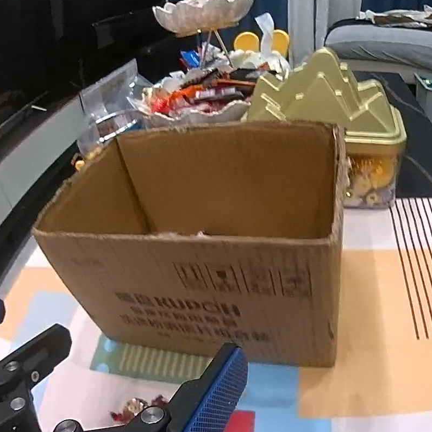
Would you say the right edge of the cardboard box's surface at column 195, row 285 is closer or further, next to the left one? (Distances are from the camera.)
closer
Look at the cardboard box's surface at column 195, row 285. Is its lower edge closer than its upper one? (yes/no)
no
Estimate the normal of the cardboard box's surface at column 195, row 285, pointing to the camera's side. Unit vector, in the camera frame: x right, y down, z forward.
x=-0.31, y=0.63, z=-0.71
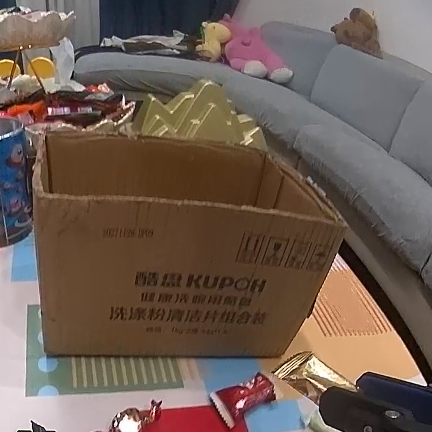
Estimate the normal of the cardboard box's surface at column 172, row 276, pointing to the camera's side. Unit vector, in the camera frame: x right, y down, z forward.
x=0.29, y=0.51, z=-0.81
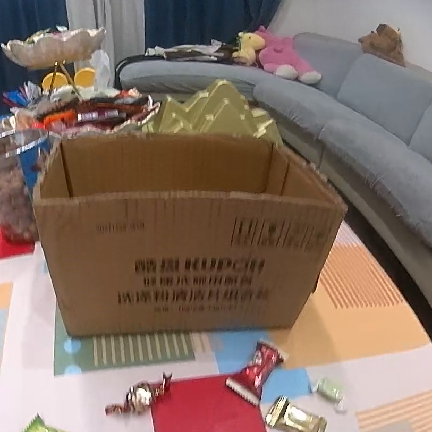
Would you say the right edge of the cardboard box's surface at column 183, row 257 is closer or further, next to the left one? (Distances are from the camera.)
further
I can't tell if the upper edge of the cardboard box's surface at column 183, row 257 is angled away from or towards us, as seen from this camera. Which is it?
towards
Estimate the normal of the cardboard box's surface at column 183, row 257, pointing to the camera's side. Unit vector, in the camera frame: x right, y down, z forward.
x=0.21, y=0.54, z=-0.81
